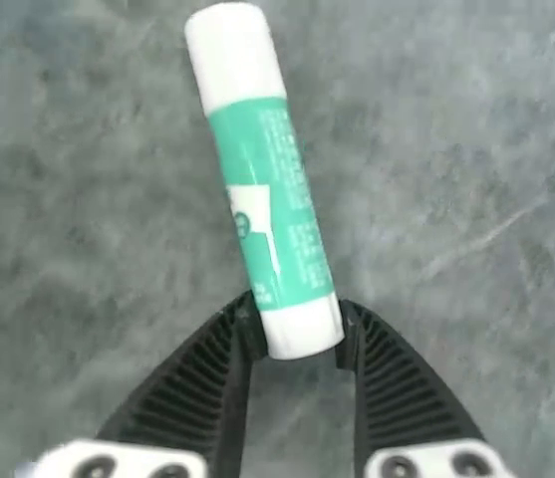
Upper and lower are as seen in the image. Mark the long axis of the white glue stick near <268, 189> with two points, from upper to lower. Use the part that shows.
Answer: <220, 3> and <311, 354>
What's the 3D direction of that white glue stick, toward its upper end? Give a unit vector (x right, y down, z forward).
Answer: x=-0.25, y=-0.97, z=-0.06
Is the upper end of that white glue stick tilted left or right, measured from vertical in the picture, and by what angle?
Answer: 14 deg left
